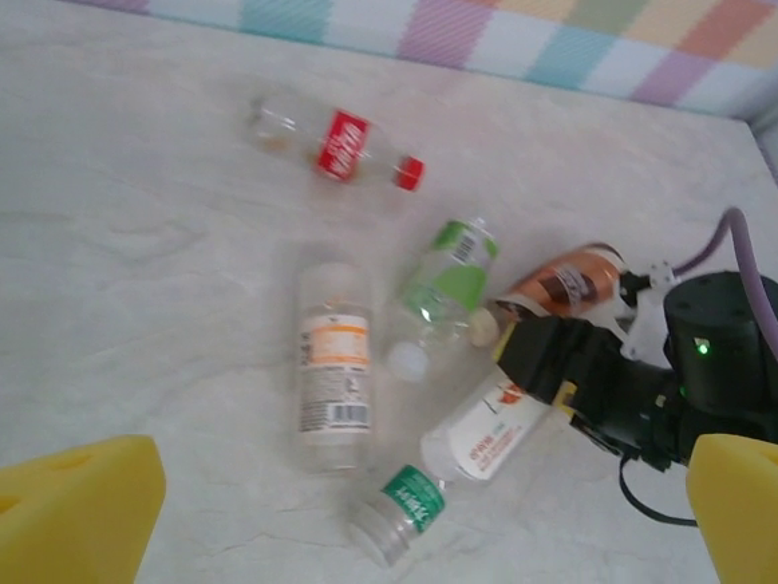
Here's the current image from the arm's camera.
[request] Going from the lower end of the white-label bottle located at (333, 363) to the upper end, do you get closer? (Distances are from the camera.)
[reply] no
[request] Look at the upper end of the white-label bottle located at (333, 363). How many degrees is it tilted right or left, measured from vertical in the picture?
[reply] 0°
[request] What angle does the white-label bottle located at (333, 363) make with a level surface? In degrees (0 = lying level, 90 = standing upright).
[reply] 0°
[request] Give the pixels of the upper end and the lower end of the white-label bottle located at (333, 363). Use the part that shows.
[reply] (334, 263) and (333, 469)
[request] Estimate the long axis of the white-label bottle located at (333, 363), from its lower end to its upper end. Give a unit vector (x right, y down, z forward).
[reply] x=-0.04, y=-0.92, z=0.39
